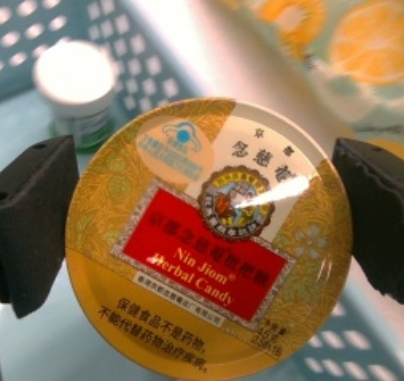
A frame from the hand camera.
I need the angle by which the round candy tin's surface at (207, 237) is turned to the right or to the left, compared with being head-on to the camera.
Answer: Right by 7 degrees.
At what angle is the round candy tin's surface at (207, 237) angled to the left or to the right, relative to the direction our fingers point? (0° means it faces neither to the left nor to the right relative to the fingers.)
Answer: Right by 3 degrees.
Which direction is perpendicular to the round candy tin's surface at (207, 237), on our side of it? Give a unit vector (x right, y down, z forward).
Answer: x=0.11, y=0.05, z=-0.99
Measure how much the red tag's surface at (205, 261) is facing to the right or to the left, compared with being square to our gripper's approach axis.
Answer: Right by 2 degrees.
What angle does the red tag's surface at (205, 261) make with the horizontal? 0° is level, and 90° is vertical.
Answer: 26 degrees.
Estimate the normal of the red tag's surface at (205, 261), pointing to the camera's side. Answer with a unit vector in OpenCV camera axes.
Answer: x=0.11, y=0.07, z=-0.99
